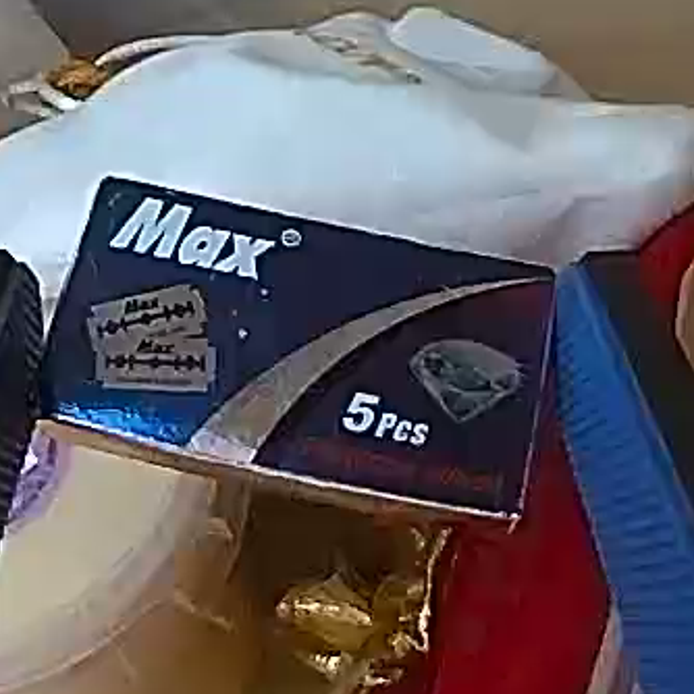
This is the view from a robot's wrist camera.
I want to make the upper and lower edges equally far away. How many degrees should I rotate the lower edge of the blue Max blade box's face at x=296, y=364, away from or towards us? turn it 22° away from us
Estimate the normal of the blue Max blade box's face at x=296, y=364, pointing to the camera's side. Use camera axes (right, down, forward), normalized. x=0.14, y=-0.38, z=-0.91
